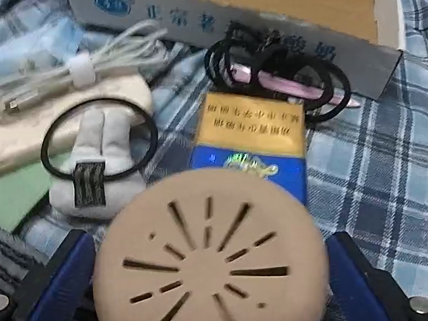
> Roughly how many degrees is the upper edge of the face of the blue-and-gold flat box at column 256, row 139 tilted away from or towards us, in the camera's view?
36 deg away
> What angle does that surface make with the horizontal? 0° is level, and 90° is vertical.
3 deg
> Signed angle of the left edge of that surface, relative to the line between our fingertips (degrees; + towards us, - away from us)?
0
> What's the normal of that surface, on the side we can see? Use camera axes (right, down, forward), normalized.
(0.02, -0.53, -0.85)
